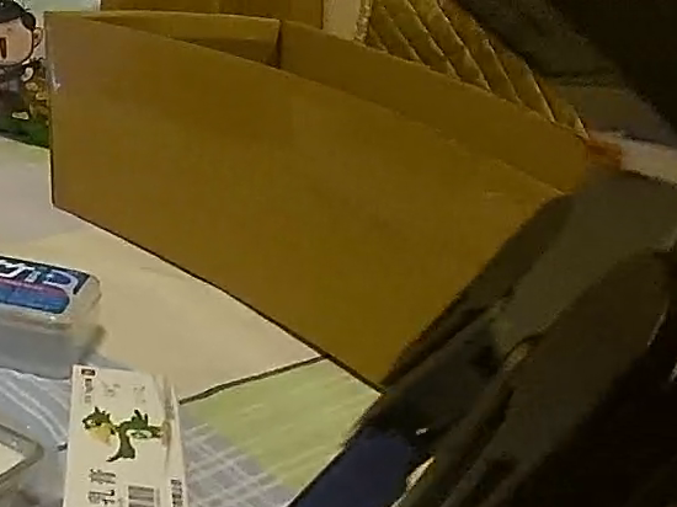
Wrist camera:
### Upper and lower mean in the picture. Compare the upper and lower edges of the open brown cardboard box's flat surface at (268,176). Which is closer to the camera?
the upper edge

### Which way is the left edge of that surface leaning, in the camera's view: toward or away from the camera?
away from the camera

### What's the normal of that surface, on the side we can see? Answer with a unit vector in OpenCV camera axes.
(-0.61, 0.16, -0.78)

